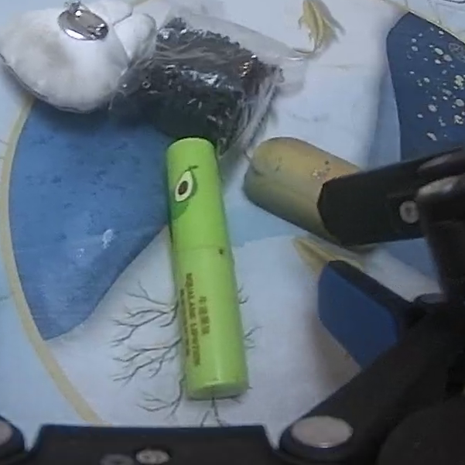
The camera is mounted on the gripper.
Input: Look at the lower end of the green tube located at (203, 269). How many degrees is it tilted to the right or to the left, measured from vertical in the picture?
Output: 7° to the right
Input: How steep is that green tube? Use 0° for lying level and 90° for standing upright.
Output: 1°
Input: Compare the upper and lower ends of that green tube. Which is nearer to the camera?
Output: the lower end
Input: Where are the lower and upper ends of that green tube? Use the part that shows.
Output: (218, 398) and (187, 138)
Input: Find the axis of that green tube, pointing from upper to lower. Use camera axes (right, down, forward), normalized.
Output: [0.14, 0.88, -0.45]
